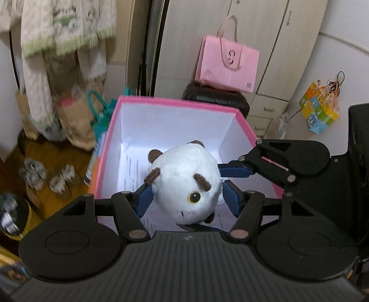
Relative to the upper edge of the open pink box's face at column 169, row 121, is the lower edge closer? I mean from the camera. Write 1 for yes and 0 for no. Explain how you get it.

Normal (right, down, forward): (0.12, 0.71, -0.69)
Result: 0

